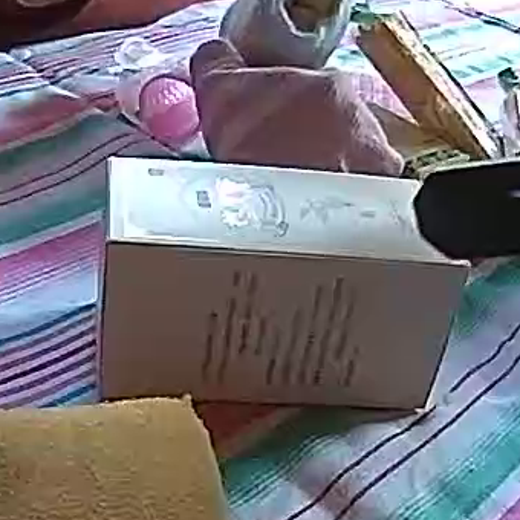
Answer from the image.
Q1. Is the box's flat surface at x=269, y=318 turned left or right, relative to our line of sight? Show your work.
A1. Normal (right, down, forward): [0.12, 0.48, -0.87]
Result: right

